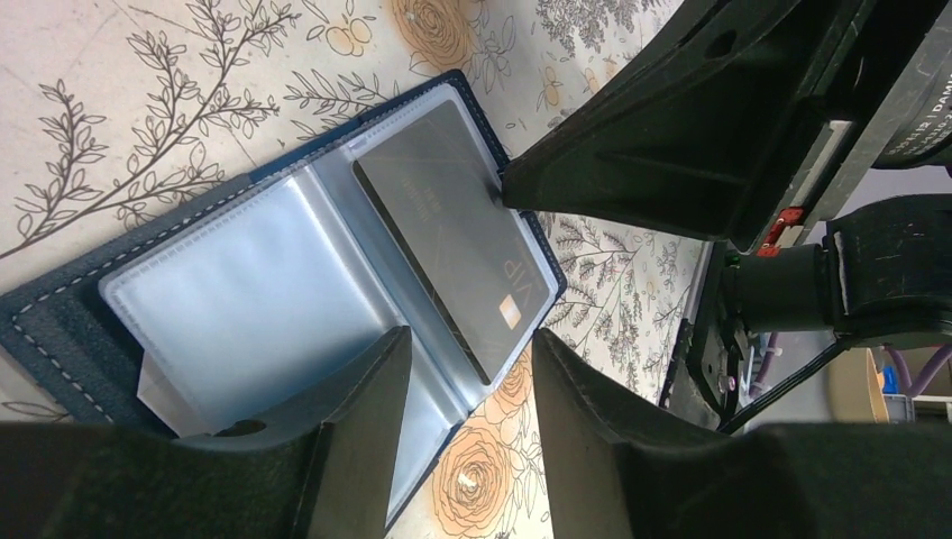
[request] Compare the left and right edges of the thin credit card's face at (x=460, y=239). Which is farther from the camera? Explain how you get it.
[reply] Normal (right, down, forward): x=0.70, y=-0.14, z=-0.70
Result: the right edge
